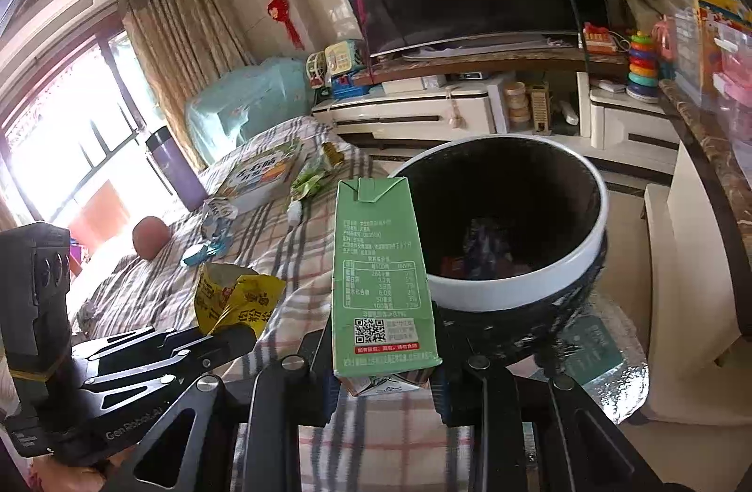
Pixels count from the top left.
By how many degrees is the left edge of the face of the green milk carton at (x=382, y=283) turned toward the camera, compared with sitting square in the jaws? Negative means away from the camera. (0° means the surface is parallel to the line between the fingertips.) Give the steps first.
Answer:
Normal (right, down, forward): [0.04, -0.58, -0.82]
Line between the fingertips: [1.00, 0.00, -0.02]
Result: 3
